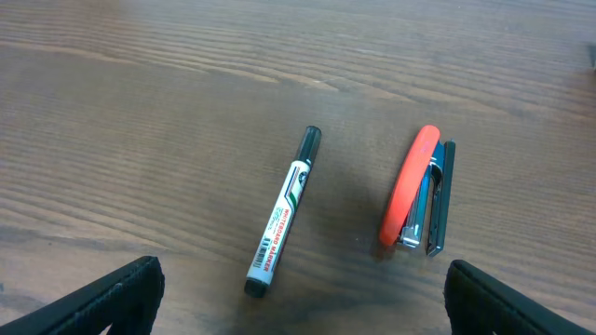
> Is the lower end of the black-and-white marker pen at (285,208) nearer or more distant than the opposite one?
Nearer
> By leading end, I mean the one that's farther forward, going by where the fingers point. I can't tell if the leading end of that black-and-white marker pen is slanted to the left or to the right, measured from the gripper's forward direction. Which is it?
To the right
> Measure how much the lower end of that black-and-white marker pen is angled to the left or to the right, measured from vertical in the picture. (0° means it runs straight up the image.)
21 degrees to the left
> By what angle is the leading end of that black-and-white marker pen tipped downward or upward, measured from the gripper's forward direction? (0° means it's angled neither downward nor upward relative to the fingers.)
30 degrees upward
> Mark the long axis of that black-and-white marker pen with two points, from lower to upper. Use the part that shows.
(251,296) and (316,127)
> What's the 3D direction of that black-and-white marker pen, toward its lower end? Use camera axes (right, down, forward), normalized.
[-0.31, 0.79, -0.53]
